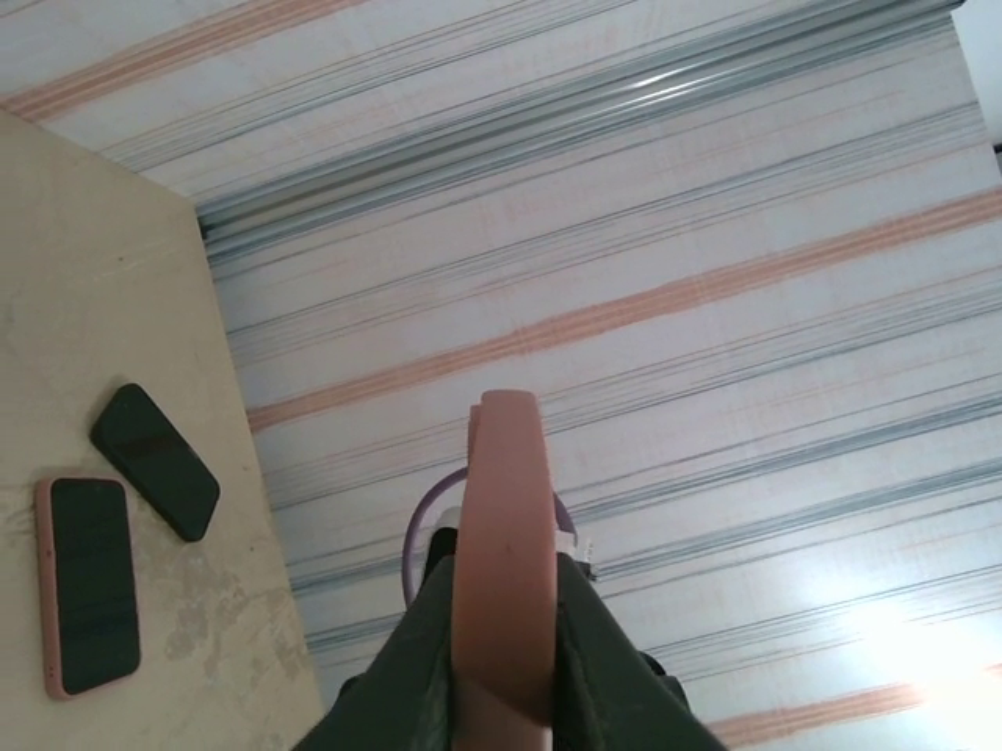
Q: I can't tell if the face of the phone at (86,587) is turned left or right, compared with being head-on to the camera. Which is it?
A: right
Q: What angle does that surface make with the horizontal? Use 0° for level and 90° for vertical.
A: 1°
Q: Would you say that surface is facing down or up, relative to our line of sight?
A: up
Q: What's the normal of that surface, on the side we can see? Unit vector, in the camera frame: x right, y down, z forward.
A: x=0.96, y=-0.27, z=-0.12
